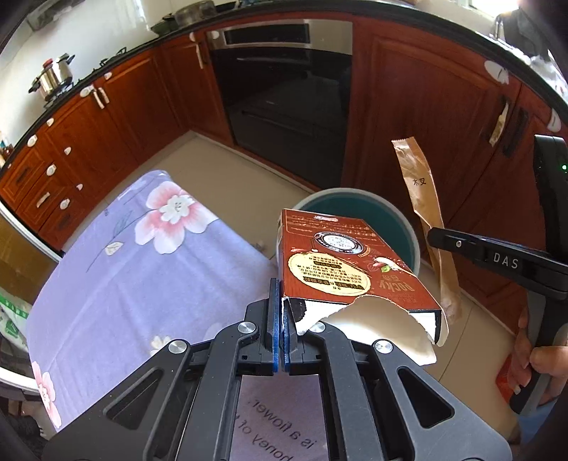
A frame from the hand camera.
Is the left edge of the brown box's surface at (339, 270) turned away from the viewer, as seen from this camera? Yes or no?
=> No
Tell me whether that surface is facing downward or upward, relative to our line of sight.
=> Upward
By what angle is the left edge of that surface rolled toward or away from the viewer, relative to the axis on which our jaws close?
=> 7° toward the viewer
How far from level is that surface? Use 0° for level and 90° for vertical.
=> 35°
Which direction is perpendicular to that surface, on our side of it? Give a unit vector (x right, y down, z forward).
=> (0.15, -0.90, -0.40)
